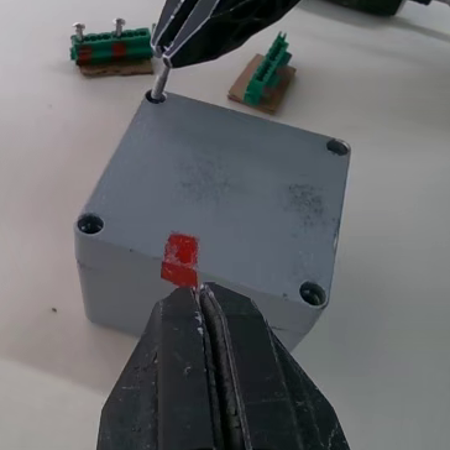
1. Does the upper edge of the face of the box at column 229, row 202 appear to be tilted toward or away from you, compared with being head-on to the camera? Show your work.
Normal (right, down, forward): (0.19, -0.60, -0.77)
Result: Away.
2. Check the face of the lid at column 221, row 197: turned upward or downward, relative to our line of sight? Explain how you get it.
Normal (right, down, forward): (0.19, -0.60, -0.78)
Result: Up.
